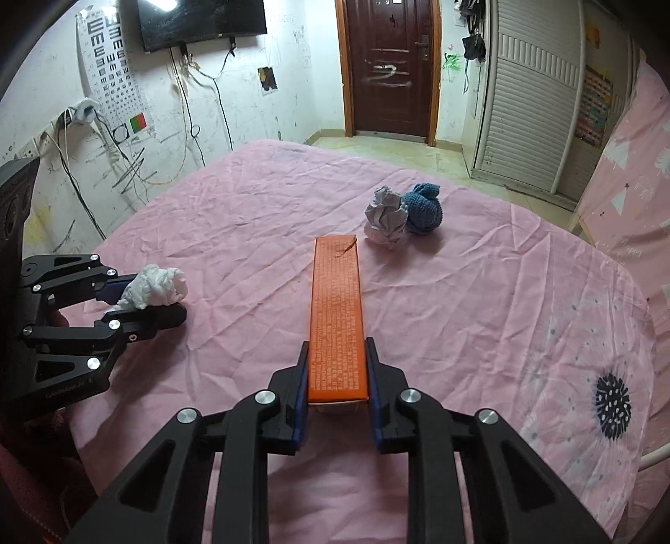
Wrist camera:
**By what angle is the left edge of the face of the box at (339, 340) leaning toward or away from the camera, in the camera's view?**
3° away.

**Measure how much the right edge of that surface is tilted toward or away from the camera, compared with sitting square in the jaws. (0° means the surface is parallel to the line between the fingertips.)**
3° toward.

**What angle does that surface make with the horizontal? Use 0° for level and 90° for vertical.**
1°.

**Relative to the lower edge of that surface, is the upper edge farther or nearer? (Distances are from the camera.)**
Farther.

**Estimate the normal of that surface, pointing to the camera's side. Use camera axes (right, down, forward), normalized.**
(-0.06, -0.66, -0.75)

